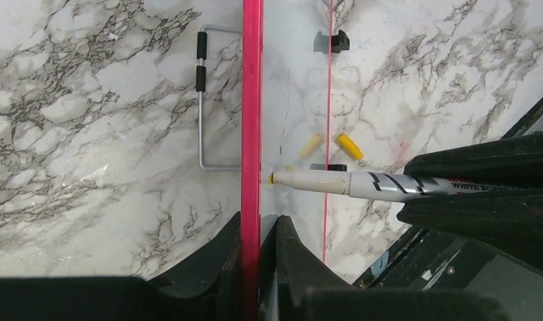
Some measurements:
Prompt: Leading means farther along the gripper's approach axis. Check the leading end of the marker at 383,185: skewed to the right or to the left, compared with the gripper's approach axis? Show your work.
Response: Ends: left 270,179; right 521,192
Axis, right to left (right, down, forward): (-0.93, -0.03, 0.37)
Fingers: (0.00, -0.72, 0.69)
Result: left

